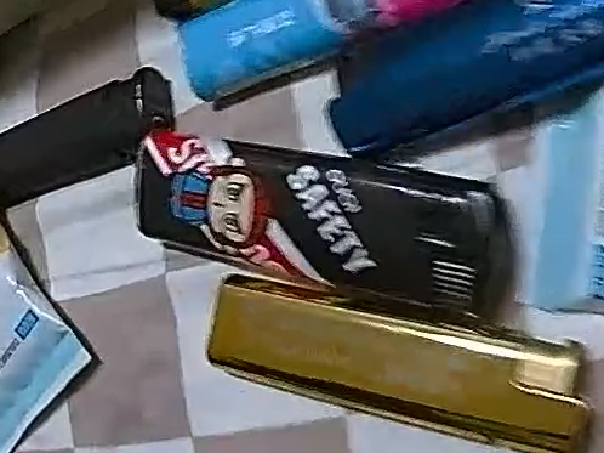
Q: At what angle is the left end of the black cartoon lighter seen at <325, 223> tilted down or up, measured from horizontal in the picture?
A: 13 deg up
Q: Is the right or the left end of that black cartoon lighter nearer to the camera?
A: right
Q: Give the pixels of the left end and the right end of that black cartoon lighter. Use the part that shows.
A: <131, 178> and <519, 270>
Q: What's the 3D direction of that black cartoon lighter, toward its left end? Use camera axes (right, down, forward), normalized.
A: [-0.87, -0.21, 0.45]
